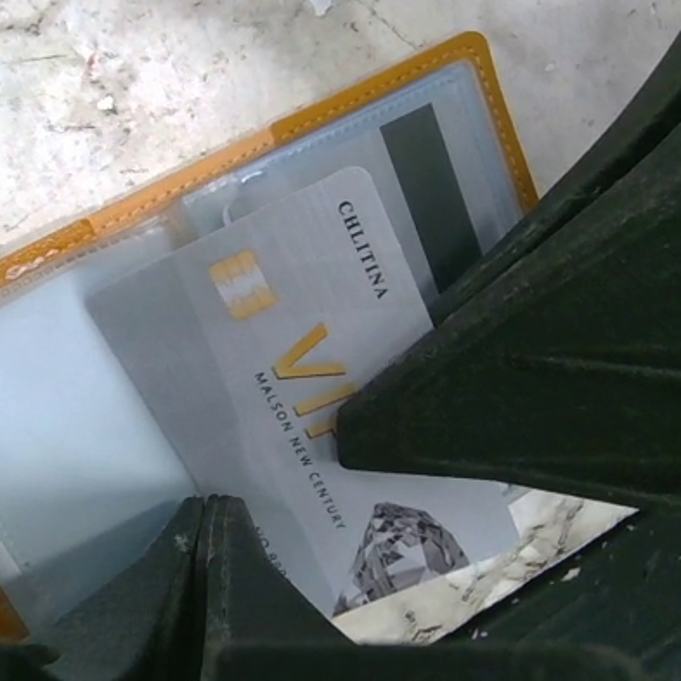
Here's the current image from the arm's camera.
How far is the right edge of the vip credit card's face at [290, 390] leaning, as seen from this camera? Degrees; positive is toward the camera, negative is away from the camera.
-5
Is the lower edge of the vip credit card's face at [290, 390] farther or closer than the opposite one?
Farther
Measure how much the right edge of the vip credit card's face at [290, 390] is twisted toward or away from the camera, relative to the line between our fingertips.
Away by 1 degree
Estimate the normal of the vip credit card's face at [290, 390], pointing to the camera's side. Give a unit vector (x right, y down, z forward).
x=0.15, y=0.22, z=-0.96
